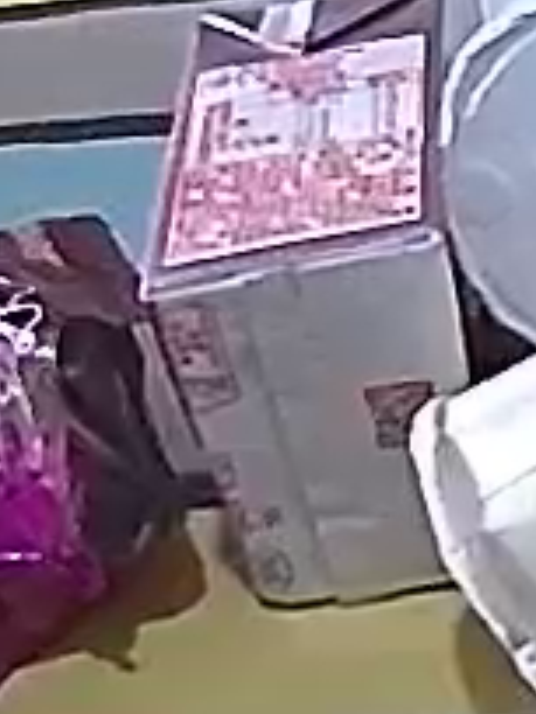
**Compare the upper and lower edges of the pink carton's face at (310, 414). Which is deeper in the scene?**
The lower edge.

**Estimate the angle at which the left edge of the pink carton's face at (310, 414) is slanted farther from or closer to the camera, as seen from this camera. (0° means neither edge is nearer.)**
4 degrees farther from the camera.

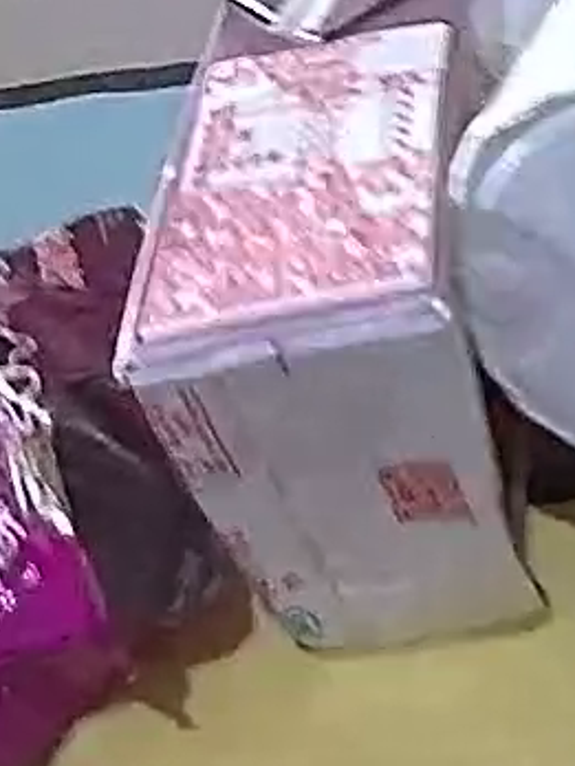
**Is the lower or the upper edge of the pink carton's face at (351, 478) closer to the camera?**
The upper edge.

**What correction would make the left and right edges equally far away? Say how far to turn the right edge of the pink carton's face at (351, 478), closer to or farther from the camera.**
Turn it 3 degrees farther from the camera.

